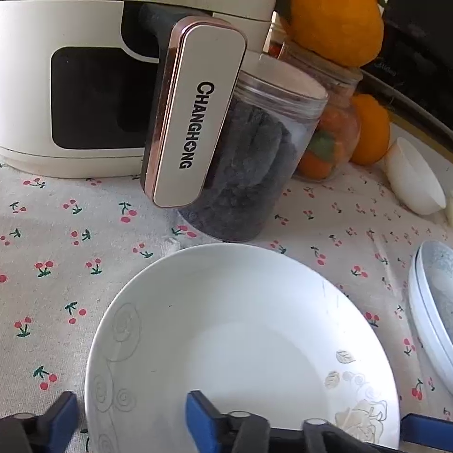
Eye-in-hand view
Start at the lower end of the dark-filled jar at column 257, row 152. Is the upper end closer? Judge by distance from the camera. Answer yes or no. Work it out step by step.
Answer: Ends: upper column 293, row 66; lower column 218, row 239
Axis, lower to upper (right, down, forward): (0.34, -0.70, -0.63)
Result: Yes.
